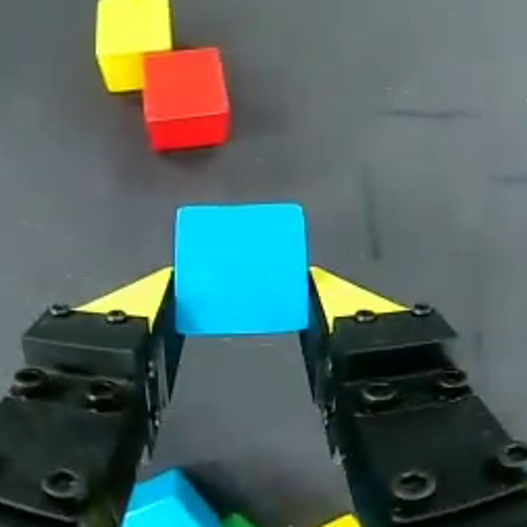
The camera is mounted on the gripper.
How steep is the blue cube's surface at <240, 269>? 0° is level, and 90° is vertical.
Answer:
5°
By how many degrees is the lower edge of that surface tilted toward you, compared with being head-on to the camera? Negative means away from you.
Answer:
5
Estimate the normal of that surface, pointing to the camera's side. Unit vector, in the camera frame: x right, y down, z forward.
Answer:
x=0.04, y=-0.10, z=-0.99
